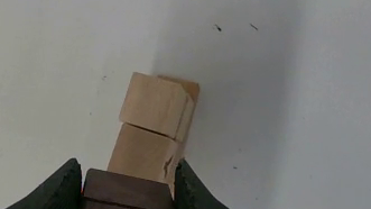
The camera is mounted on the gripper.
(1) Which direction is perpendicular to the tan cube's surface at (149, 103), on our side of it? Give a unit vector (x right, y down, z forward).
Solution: (-0.12, -0.16, -0.98)
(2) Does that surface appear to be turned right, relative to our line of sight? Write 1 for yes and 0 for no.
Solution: 0
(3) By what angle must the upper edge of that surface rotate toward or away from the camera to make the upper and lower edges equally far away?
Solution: Turn it 10 degrees toward the camera
